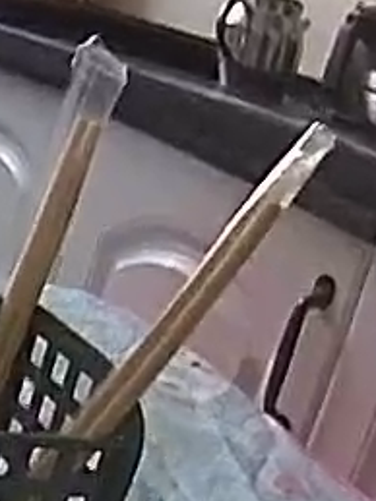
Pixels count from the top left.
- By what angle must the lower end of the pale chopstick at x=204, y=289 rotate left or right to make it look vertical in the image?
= turn it 38° right
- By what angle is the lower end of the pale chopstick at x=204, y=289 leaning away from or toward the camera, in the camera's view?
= 2° away
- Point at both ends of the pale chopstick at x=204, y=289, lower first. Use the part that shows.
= x=76, y=448 and x=325, y=126
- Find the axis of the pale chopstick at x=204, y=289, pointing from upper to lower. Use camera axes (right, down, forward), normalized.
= [-0.62, 0.78, 0.02]
